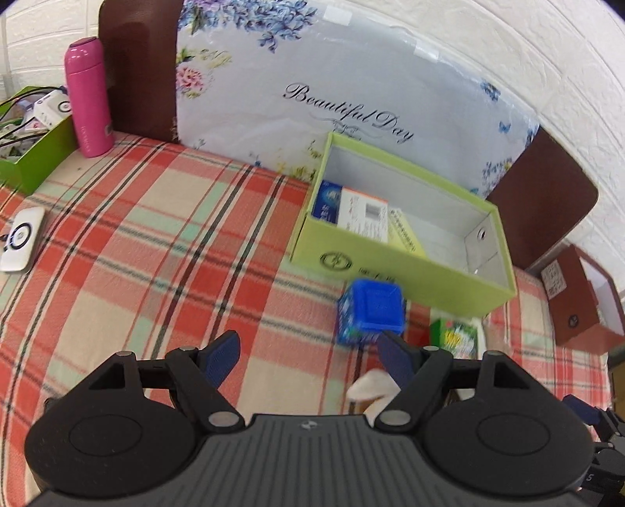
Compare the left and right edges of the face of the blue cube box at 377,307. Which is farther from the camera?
Right
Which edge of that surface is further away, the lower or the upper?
Upper
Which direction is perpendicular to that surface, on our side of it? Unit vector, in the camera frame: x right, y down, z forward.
x=0.24, y=-0.50, z=-0.83
